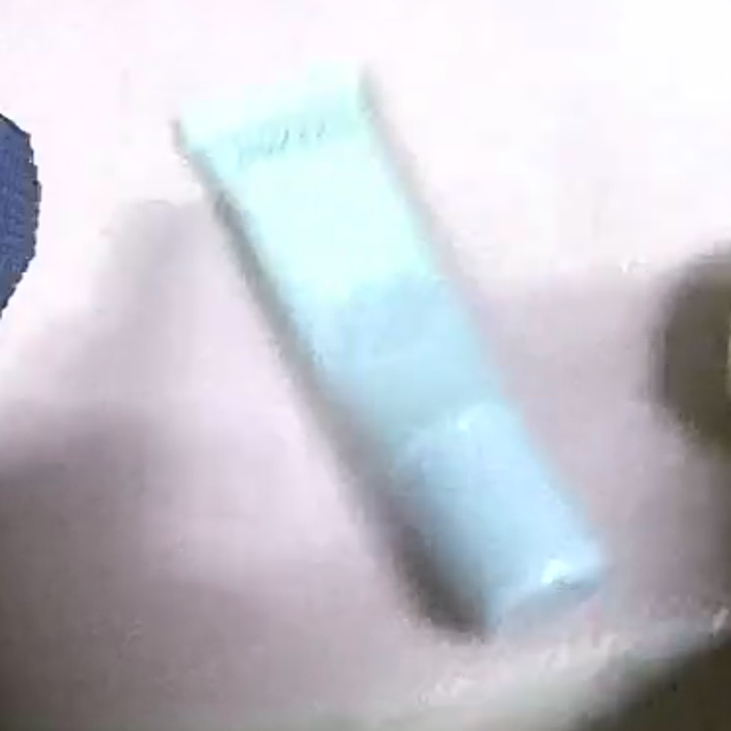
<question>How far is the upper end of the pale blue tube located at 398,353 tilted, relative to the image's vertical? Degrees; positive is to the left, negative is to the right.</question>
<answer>28</answer>
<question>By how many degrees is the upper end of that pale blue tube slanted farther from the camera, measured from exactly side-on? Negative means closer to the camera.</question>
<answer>34</answer>
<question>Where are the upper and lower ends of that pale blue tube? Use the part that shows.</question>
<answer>263,78 and 545,617</answer>
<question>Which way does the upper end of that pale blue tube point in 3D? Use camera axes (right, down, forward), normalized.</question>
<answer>(-0.36, -0.77, 0.53)</answer>
